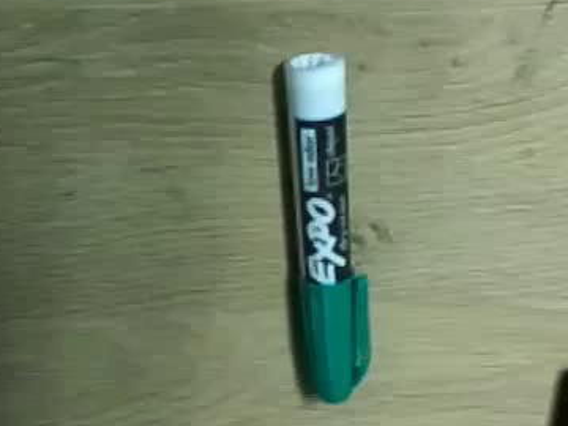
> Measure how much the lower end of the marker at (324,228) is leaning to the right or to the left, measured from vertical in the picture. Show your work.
Ends: lower (337,401); upper (311,53)
Result: 4 degrees right
